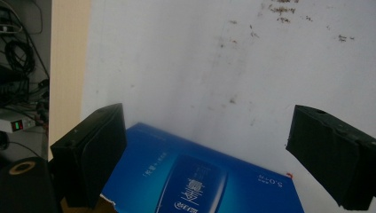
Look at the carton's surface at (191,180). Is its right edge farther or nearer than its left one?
farther

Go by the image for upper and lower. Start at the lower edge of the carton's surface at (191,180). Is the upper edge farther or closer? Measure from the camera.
farther

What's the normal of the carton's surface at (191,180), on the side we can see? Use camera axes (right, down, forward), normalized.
[0.24, -0.92, -0.32]

